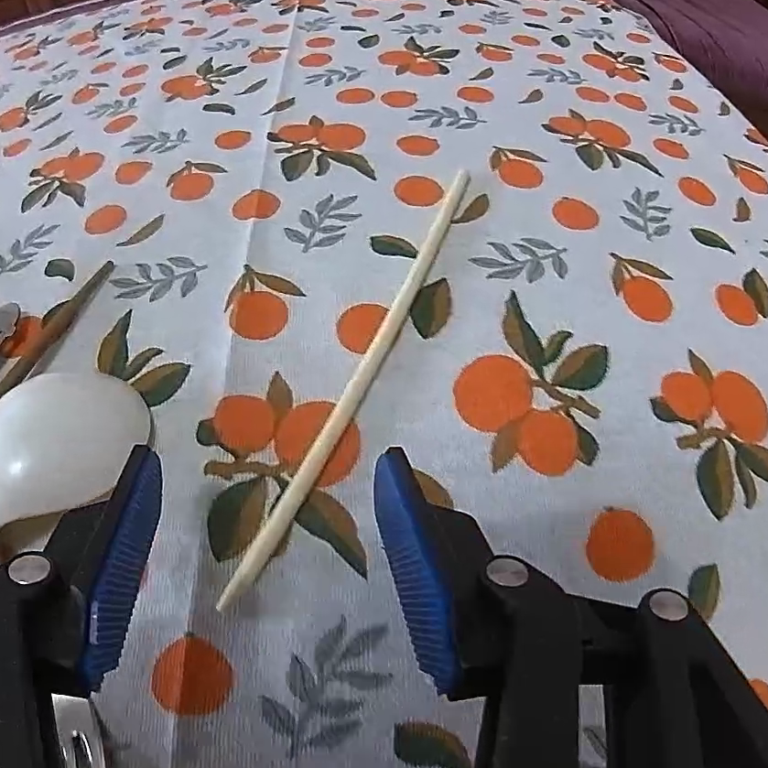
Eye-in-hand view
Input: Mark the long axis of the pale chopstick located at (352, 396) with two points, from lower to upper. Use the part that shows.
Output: (222, 613) and (467, 171)
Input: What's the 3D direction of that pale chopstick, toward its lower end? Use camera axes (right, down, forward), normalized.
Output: [-0.39, 0.76, -0.52]
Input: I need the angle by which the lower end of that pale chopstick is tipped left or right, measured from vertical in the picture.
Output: left by 29 degrees
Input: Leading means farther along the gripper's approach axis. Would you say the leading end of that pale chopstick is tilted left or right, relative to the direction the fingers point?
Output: right
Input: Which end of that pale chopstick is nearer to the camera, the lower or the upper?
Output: lower
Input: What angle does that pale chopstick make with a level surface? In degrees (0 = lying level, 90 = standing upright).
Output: 0 degrees
